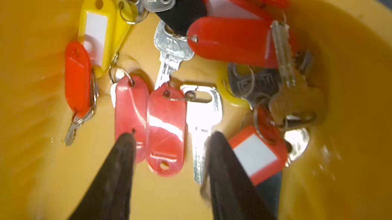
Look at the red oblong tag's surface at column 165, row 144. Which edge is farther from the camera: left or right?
Left

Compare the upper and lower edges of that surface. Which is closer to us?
Upper

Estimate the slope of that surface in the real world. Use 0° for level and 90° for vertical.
4°

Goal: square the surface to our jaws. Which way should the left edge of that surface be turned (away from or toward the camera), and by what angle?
Turn it toward the camera by 15°

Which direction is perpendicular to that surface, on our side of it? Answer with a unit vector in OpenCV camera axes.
[-0.17, 0.46, -0.87]

